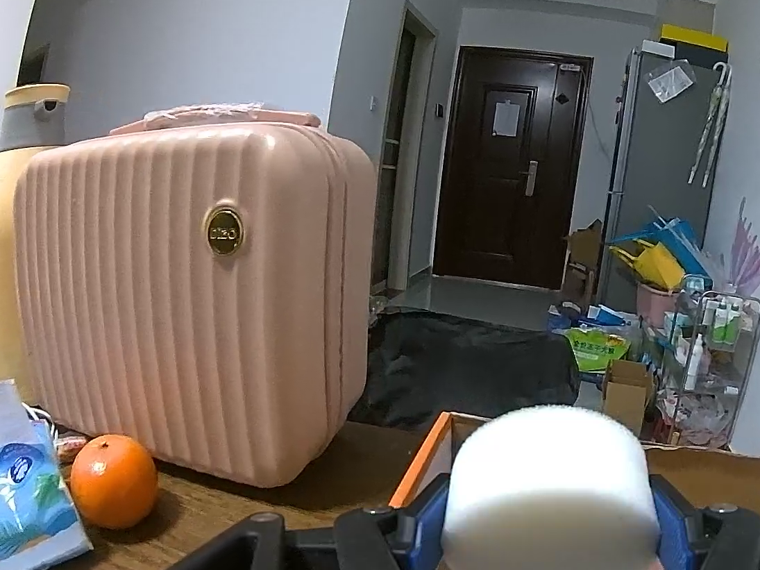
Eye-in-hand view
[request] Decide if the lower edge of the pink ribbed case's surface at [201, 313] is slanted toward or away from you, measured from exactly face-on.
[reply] Away.
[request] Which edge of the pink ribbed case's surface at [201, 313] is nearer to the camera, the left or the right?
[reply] Right.
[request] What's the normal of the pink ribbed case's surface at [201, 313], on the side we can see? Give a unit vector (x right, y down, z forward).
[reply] x=-0.31, y=0.19, z=-0.93
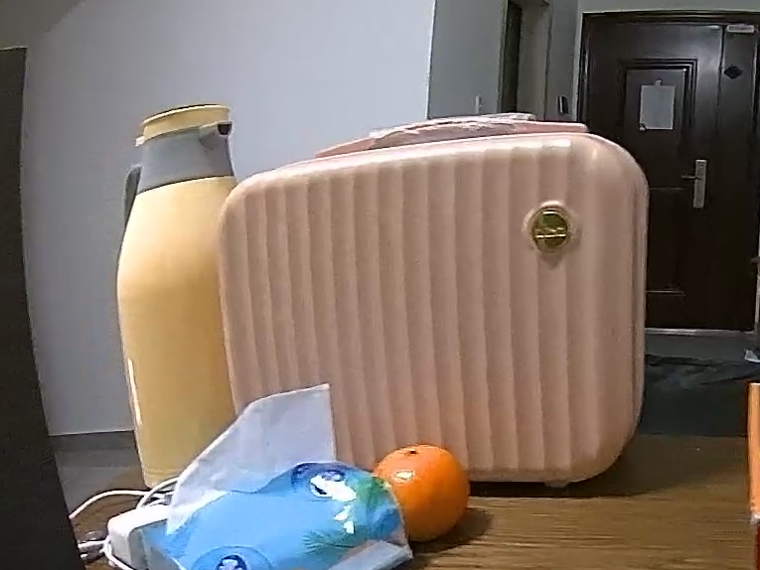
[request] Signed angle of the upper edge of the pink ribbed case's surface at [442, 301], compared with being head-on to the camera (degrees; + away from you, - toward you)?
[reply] -9
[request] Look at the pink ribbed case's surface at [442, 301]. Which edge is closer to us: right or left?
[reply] Right.
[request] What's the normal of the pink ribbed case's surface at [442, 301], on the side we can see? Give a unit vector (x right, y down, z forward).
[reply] x=-0.41, y=0.13, z=-0.90
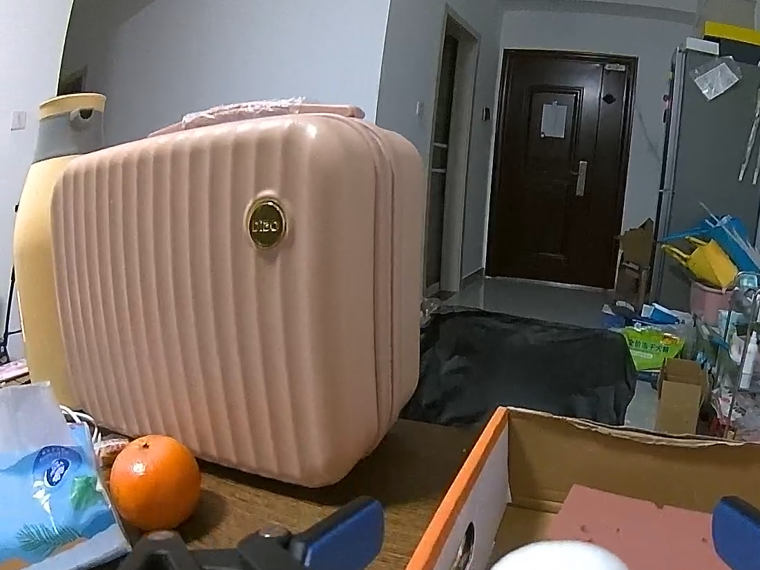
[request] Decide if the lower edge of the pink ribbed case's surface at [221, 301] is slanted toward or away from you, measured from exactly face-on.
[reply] Away.
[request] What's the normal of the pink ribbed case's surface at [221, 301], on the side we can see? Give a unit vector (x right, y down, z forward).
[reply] x=-0.40, y=0.20, z=-0.90
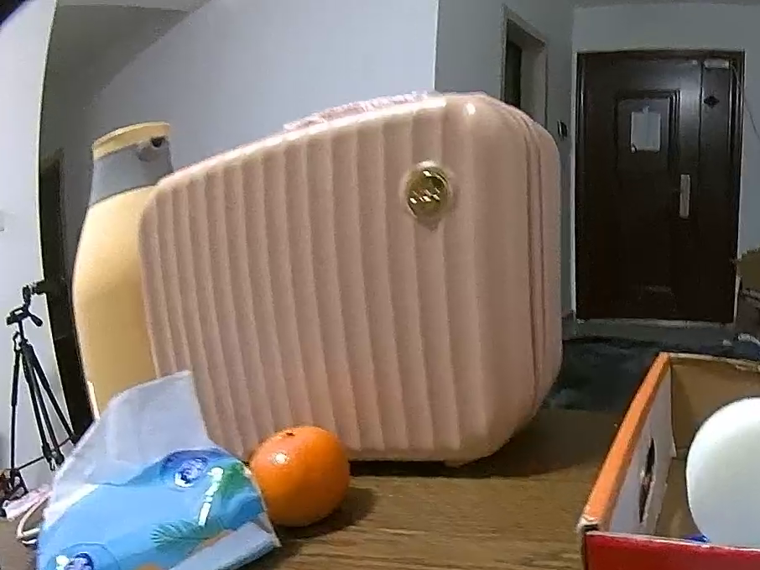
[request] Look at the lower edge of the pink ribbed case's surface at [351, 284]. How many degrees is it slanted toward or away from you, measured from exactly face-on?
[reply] Away by 9°.
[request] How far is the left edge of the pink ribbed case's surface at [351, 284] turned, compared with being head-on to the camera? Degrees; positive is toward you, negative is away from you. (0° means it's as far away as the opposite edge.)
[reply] -30
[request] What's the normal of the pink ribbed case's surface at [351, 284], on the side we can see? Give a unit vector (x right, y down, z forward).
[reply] x=-0.46, y=0.14, z=-0.88
